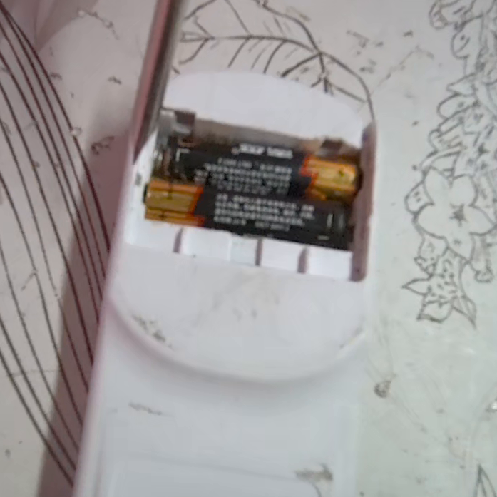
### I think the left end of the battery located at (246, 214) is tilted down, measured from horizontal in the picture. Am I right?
No.

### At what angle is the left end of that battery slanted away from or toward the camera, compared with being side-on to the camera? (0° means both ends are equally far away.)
Toward the camera by 4 degrees.

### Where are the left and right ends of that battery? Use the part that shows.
(144, 197) and (353, 231)

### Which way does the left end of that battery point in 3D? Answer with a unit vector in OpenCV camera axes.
(-0.99, -0.15, -0.08)

